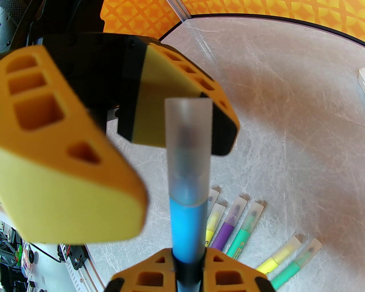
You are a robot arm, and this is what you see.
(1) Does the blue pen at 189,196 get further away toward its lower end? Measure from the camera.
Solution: Yes.
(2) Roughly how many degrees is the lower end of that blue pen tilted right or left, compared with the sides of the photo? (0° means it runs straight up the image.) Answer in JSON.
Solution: {"direction": "none", "degrees": 0}
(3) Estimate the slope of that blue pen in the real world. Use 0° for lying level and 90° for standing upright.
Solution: 40 deg.
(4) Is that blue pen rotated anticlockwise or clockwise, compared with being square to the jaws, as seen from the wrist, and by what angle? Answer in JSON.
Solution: {"direction": "none", "degrees": 0}
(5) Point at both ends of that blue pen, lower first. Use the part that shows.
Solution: 189,291 and 188,98
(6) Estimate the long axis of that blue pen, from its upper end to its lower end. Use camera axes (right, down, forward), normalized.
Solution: x=0.02, y=0.96, z=0.26
